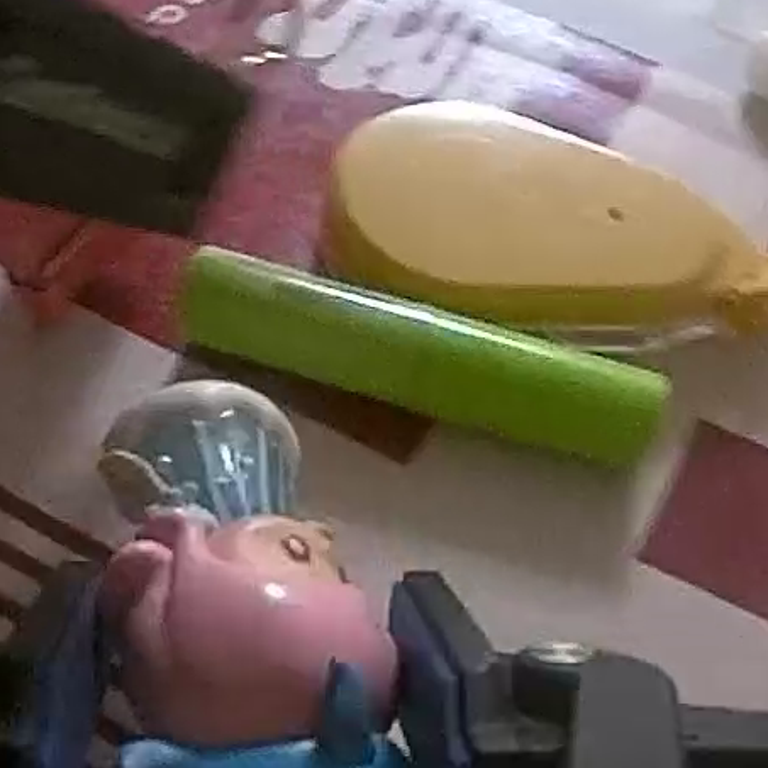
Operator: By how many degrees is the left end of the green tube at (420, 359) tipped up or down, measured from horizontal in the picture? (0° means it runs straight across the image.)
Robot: Up by 17 degrees
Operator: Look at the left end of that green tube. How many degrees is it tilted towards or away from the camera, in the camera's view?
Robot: Away by 3 degrees
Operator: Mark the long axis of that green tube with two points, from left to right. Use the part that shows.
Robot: (182, 285) and (658, 433)
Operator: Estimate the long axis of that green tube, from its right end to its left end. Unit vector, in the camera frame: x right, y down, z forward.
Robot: [-0.95, -0.30, 0.08]
